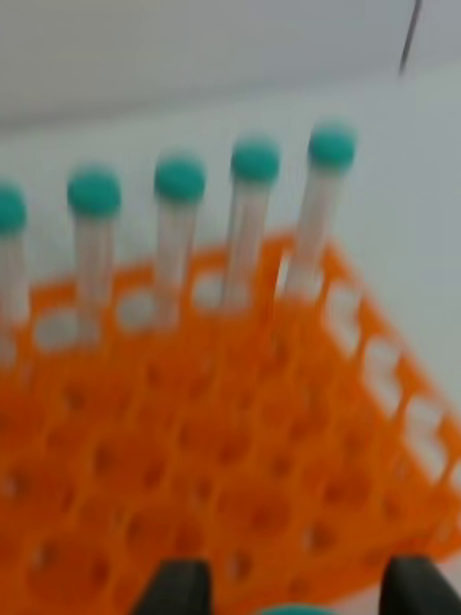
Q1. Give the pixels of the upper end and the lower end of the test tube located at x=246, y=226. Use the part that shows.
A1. x=259, y=139 and x=233, y=310

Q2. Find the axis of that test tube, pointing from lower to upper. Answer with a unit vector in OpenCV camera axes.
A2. [0.10, -0.68, -0.73]

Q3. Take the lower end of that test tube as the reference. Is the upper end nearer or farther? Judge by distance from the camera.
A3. nearer

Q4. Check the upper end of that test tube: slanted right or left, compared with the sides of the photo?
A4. right

